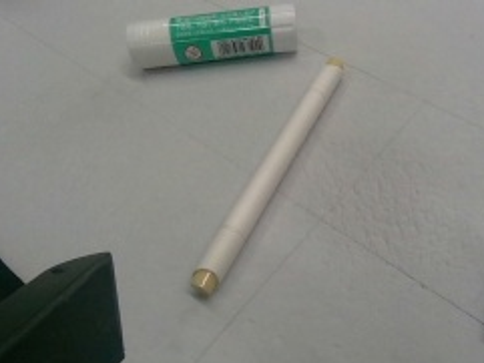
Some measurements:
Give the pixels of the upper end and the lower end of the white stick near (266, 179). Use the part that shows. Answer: (339, 59) and (198, 292)
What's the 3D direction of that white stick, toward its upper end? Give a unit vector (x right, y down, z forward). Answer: x=0.48, y=-0.75, z=0.45
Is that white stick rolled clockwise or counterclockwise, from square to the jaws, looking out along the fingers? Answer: clockwise
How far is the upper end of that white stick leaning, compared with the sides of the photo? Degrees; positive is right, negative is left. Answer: 31
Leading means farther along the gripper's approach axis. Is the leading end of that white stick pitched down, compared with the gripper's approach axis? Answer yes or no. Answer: no
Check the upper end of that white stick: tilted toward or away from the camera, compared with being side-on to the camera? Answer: away from the camera
